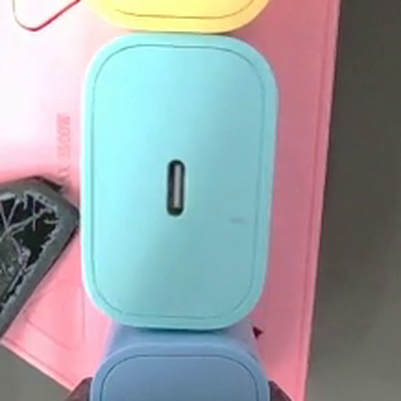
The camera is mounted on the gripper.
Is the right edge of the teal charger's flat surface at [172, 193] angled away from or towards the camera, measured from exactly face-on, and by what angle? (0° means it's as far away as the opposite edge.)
Towards by 4 degrees.
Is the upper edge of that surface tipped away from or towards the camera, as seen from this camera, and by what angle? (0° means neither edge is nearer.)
Towards by 9 degrees.
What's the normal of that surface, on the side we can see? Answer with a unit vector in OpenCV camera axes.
(-0.02, 0.16, -0.99)
